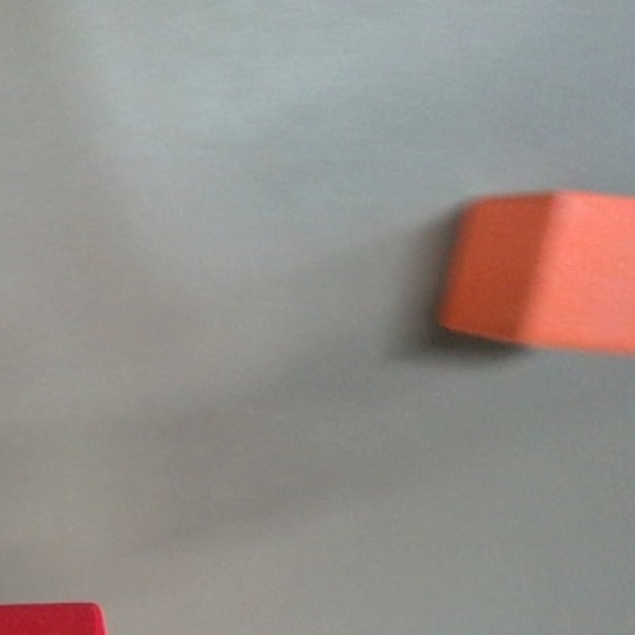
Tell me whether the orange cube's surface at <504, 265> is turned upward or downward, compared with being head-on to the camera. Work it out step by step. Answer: Normal (right, down, forward): x=-0.88, y=-0.14, z=-0.46
Result: up
